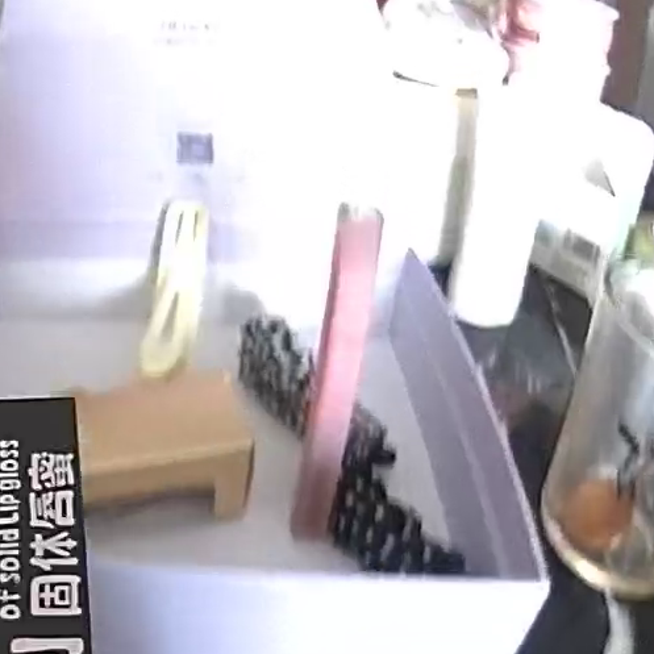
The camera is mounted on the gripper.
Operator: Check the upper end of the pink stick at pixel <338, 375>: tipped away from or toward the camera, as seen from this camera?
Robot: Toward the camera
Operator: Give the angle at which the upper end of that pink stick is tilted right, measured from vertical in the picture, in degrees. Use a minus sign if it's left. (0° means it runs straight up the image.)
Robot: 10
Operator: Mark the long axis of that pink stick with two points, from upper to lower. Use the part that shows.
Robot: <363, 209> and <304, 539>
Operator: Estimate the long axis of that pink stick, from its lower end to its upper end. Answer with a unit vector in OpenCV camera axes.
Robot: x=0.14, y=-0.85, z=-0.51
